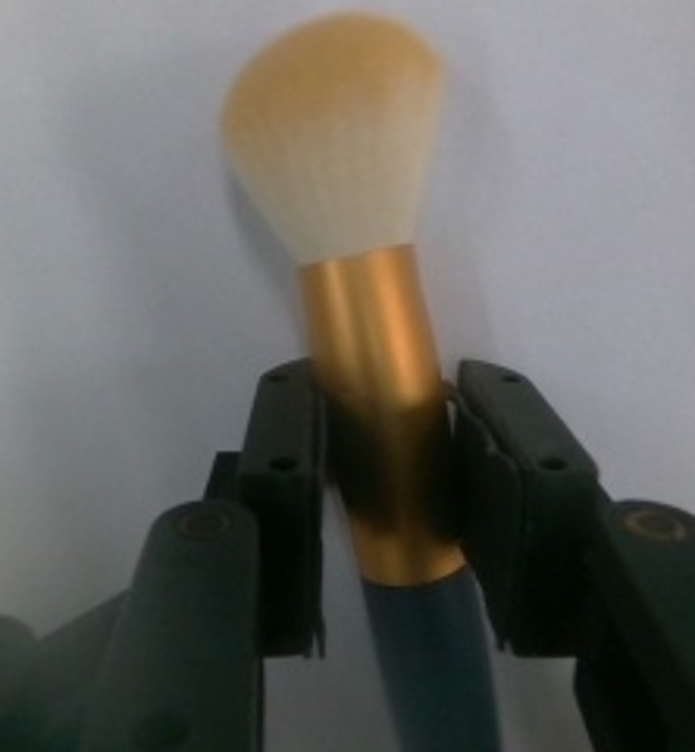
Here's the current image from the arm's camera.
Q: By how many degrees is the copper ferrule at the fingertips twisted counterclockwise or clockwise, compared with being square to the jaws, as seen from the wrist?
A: Counterclockwise by 11 deg.
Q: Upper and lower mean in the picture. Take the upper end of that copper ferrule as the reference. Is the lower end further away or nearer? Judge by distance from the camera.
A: Further away.
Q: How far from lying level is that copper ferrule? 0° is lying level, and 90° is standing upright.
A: 3 deg.
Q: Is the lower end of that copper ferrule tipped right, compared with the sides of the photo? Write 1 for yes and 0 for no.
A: 1
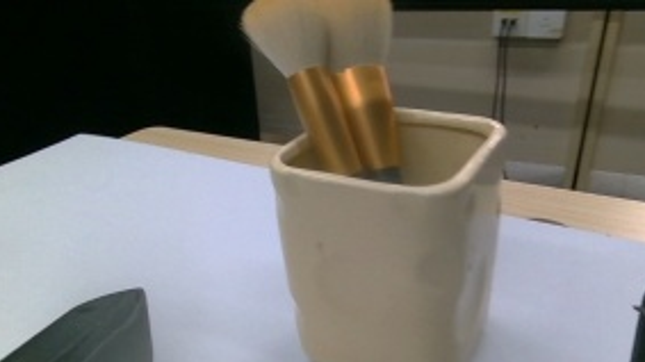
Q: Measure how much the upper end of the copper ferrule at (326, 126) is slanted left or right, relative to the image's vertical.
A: Left by 22 deg.
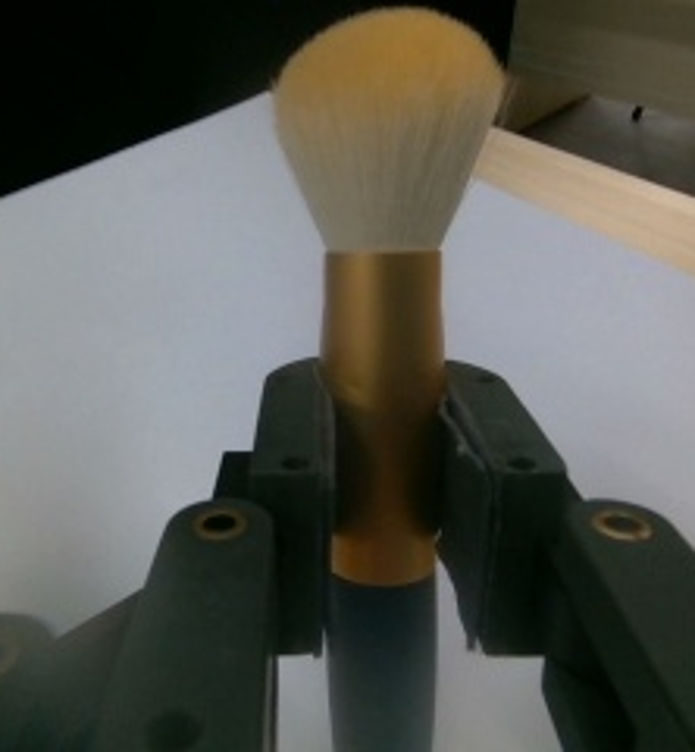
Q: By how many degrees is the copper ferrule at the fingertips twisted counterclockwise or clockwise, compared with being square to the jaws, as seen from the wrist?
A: Counterclockwise by 3 deg.
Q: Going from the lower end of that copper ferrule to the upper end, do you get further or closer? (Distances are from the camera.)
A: Closer.
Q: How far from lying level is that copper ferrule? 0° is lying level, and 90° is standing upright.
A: 59 deg.
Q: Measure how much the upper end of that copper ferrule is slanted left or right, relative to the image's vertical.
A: Left by 1 deg.
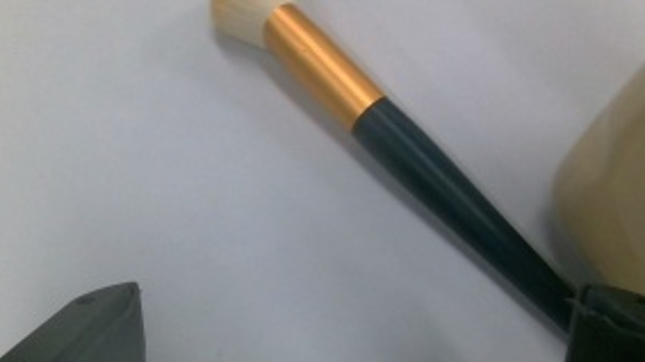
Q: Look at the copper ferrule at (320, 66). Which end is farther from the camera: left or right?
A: Left.
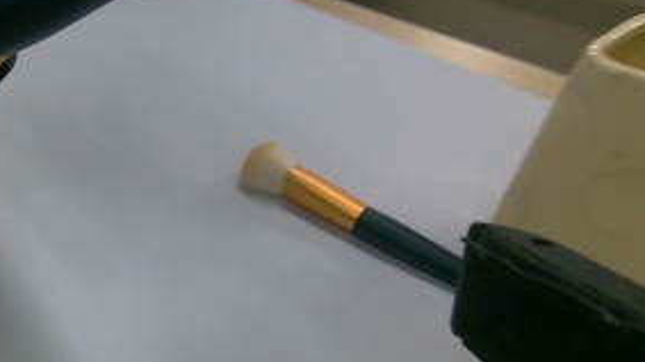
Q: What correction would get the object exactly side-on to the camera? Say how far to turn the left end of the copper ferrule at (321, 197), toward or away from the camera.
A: Turn it toward the camera by 16 deg.
